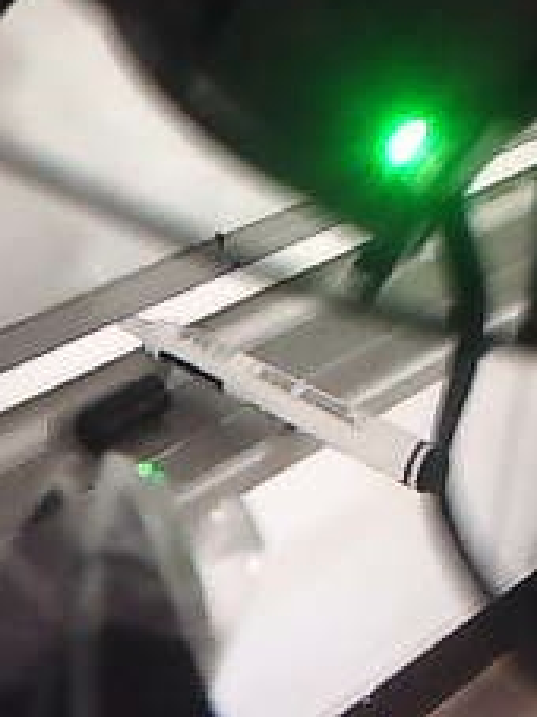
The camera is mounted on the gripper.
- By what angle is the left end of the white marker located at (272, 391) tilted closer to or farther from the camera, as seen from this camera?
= 26 degrees farther
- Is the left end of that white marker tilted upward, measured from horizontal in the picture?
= yes
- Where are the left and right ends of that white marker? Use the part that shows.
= (124, 316) and (426, 468)
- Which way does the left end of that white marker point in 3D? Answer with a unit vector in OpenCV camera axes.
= (-0.81, -0.38, 0.45)
